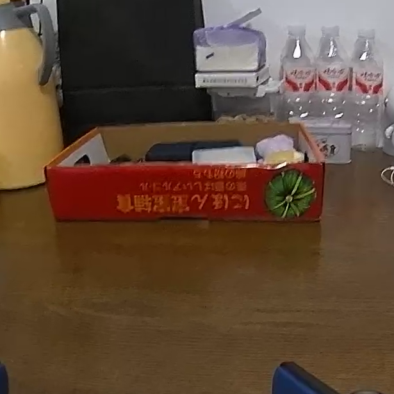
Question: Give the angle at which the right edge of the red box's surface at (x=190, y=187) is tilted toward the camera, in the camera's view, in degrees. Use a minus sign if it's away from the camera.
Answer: 7

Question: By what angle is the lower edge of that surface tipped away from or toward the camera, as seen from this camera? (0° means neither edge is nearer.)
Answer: Away from the camera by 22°.

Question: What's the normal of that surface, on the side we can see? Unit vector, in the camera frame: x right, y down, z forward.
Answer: [-0.10, 0.38, -0.92]

